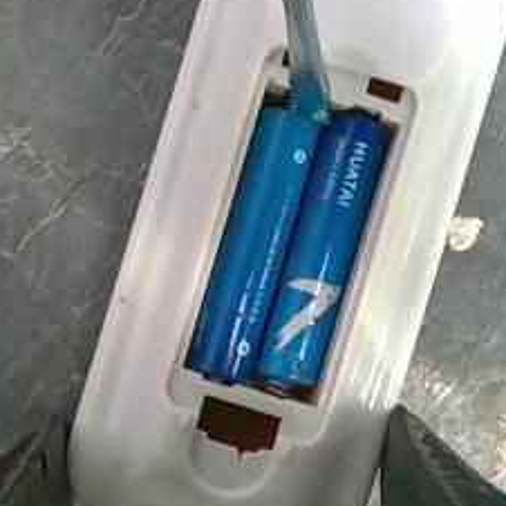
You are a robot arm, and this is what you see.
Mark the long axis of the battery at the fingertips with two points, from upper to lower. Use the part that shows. (292, 111) and (216, 380)
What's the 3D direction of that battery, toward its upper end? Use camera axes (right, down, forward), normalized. [0.27, -0.96, 0.04]
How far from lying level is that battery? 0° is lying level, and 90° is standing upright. 0 degrees
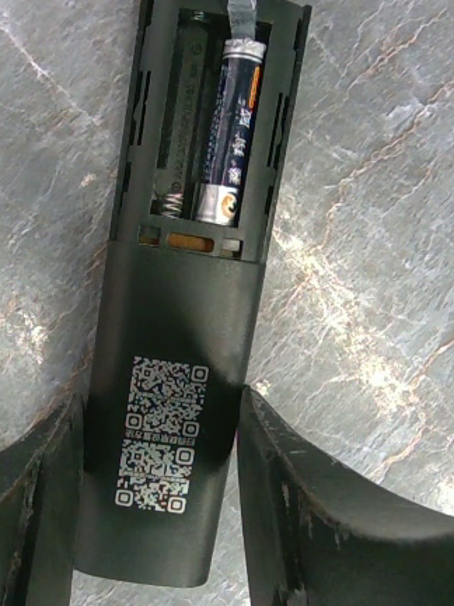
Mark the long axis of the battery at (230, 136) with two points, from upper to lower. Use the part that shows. (248, 38) and (215, 223)
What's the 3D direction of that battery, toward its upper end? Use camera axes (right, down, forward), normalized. [0.18, -0.98, -0.09]
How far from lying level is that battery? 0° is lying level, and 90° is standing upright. 1 degree
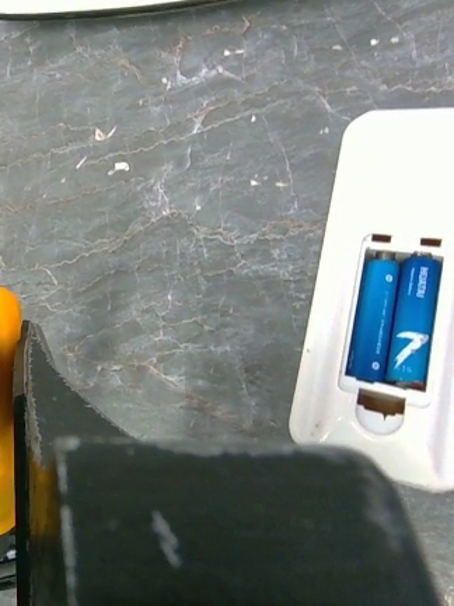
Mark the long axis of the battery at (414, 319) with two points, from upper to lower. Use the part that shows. (422, 254) and (405, 385)
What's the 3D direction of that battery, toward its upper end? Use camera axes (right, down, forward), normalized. [0.20, -0.94, 0.26]
